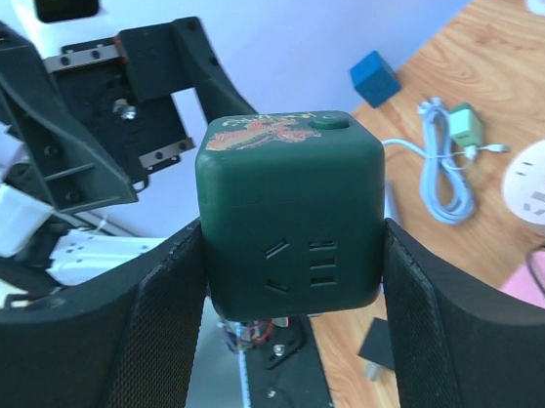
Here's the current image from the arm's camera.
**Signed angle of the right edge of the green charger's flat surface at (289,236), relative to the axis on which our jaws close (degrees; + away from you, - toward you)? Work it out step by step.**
Normal (right, down, forward): x=0.00, y=0.37, z=-0.93
Line between the fingertips: x=0.99, y=0.01, z=-0.10
Result: 6

